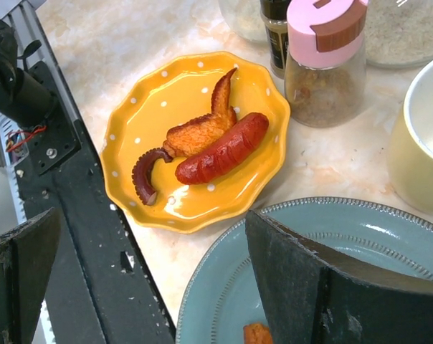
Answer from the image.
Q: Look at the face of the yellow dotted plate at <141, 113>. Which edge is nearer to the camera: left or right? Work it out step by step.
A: Normal (right, down, forward): (-0.27, -0.34, -0.90)
Result: Right.
